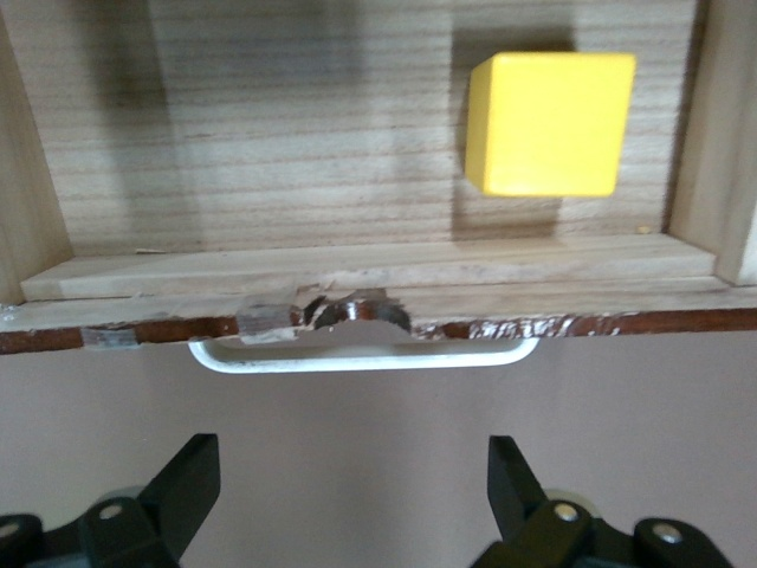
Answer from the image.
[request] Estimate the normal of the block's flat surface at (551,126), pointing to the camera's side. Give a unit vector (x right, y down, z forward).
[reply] [-0.04, 0.32, -0.95]
